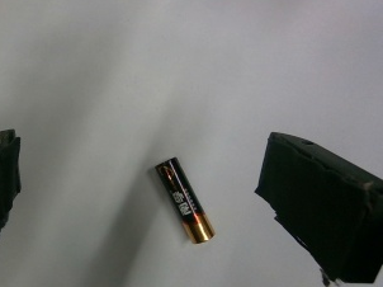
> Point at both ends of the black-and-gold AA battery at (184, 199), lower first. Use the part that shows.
(205, 240) and (165, 161)
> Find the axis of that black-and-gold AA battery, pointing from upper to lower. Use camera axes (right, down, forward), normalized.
[0.45, 0.89, 0.01]
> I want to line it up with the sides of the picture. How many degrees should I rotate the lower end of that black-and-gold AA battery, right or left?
turn it 27° left
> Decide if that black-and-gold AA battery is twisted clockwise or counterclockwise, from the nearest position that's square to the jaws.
counterclockwise
